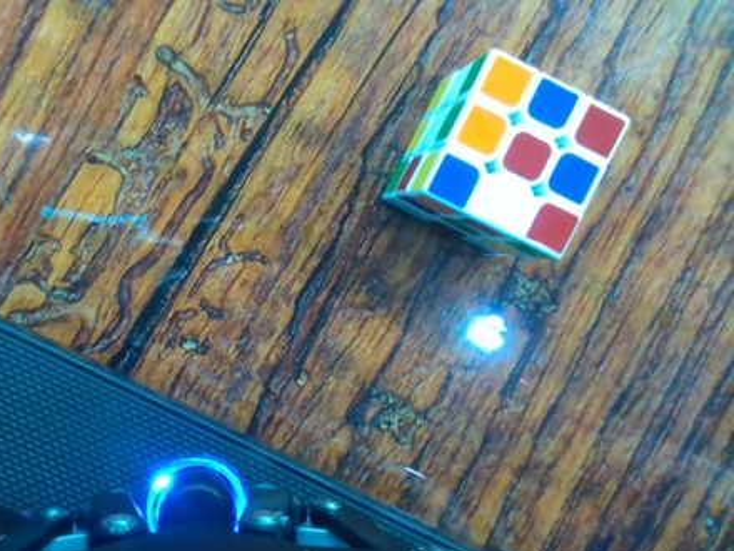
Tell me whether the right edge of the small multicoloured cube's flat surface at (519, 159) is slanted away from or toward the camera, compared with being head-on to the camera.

Away

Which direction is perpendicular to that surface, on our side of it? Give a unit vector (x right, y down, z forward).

[0.23, 0.05, -0.97]

